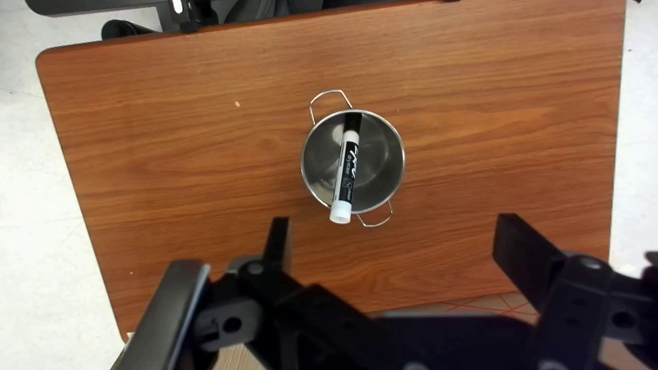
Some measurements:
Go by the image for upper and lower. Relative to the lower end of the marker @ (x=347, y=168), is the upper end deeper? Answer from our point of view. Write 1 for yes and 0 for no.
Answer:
1
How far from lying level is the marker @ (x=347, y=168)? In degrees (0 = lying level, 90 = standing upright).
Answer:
47 degrees
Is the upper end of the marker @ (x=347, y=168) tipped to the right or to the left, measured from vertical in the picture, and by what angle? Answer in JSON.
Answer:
{"direction": "right", "degrees": 6}
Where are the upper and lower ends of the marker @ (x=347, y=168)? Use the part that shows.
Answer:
(x=353, y=112) and (x=341, y=224)
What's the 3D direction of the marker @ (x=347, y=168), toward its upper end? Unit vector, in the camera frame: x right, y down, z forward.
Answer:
(0.11, -0.84, 0.53)
